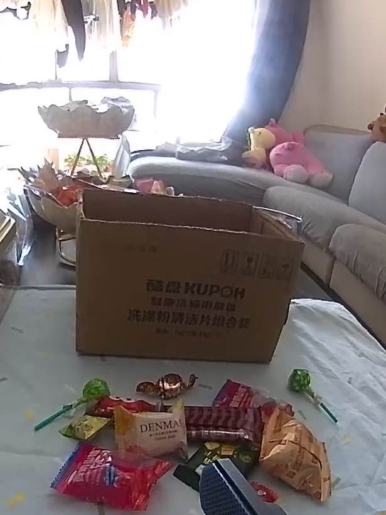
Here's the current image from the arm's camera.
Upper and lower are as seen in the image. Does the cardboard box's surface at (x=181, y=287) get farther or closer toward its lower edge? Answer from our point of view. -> farther
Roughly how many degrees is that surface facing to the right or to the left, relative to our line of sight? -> right by 12 degrees
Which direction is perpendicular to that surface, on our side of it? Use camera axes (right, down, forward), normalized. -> [0.21, 0.38, -0.90]
